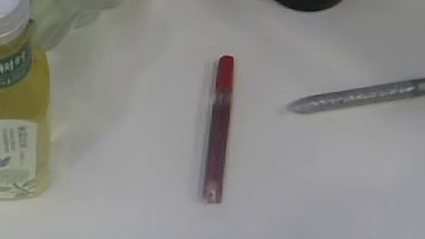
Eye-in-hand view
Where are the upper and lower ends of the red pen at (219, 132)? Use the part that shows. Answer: (228, 56) and (211, 203)
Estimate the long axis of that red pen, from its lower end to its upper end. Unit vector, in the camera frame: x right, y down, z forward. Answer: x=0.07, y=-0.85, z=0.52
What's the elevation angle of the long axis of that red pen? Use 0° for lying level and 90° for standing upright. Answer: 0°
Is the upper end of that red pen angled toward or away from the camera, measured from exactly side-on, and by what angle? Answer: Away by 31°
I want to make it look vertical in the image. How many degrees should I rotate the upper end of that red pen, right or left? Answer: Turn it left by 7°
